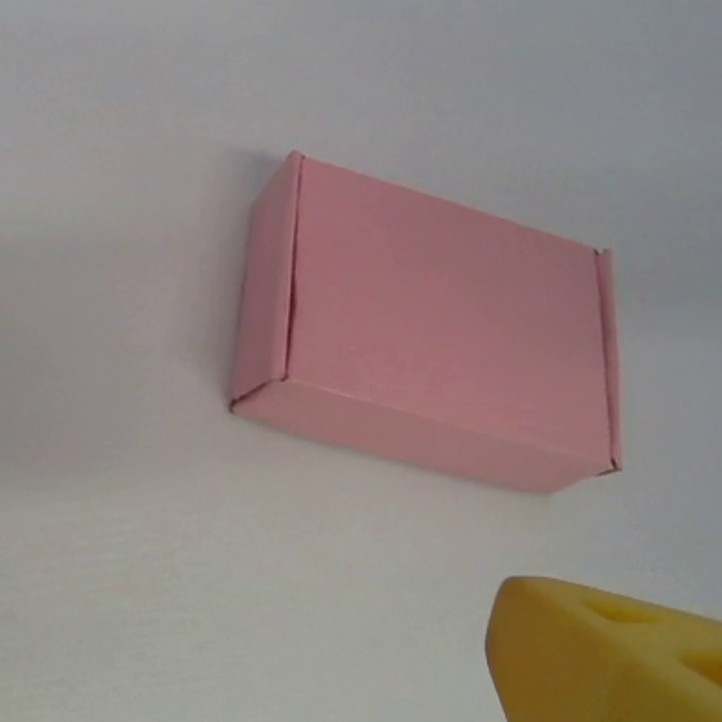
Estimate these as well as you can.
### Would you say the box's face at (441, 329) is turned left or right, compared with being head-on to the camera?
right

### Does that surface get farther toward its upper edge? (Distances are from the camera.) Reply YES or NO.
YES

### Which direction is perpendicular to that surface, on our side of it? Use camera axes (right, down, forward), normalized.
x=0.51, y=-0.29, z=-0.81

